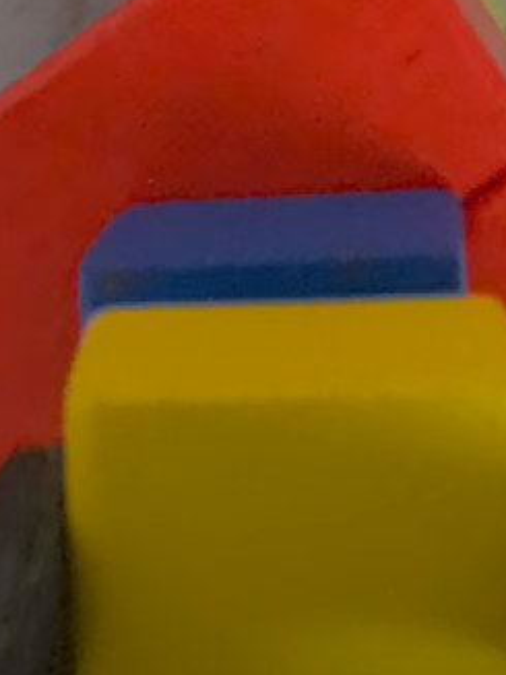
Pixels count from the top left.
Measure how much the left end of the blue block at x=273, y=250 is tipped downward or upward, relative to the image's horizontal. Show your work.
Ends: left x=79, y=261; right x=465, y=240
Result: down by 3 degrees

